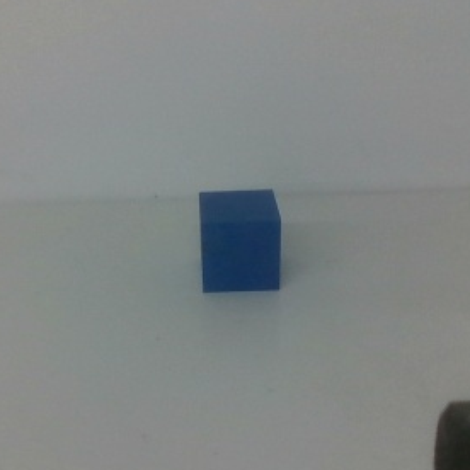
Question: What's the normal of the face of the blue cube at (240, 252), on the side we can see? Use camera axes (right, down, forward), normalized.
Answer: [0.03, 0.50, -0.86]

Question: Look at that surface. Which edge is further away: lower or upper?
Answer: Lower.

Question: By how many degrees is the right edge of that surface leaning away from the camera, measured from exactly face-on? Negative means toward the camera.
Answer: 2

